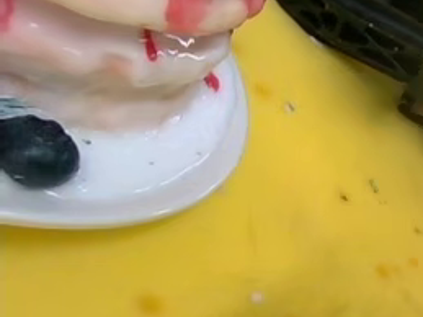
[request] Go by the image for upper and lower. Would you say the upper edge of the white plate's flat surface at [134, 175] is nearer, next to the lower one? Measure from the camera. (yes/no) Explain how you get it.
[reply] Normal (right, down, forward): x=0.58, y=-0.47, z=-0.66
Result: no
